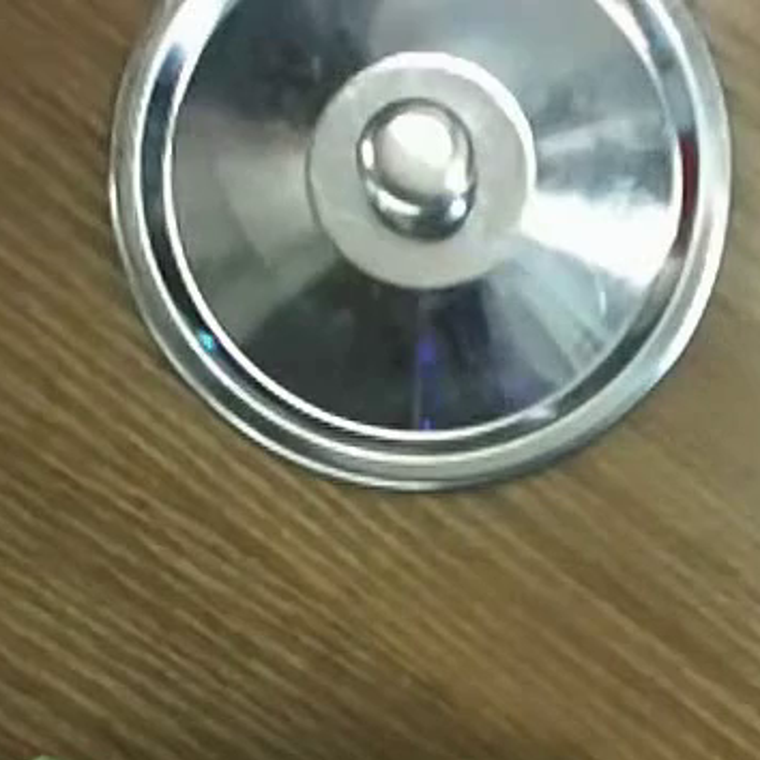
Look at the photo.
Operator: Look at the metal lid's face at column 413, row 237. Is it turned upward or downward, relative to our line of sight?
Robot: Upward.
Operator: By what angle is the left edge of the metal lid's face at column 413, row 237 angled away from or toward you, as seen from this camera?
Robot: 6° away from me.
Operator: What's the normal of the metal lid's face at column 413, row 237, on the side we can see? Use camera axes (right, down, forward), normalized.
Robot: (-0.12, -0.13, -0.98)
